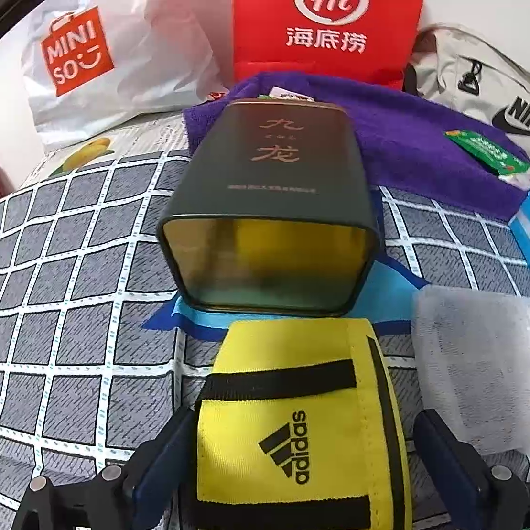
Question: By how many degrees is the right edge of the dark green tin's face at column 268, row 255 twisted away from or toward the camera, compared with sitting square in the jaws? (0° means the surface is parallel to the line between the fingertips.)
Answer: 1 degree toward.

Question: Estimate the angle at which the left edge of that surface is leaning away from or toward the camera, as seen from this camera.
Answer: 8 degrees away.

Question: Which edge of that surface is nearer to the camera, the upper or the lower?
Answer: Upper.

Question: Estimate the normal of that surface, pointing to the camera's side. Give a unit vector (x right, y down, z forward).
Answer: (-0.09, 0.78, -0.62)

